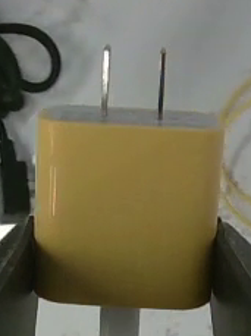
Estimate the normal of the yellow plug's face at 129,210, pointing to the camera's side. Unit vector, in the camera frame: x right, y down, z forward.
x=0.01, y=0.20, z=-0.98

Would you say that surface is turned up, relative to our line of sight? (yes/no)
no

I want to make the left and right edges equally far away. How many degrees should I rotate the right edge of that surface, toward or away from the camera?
turn it toward the camera by 1°

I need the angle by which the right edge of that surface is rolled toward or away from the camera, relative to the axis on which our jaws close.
away by 1°

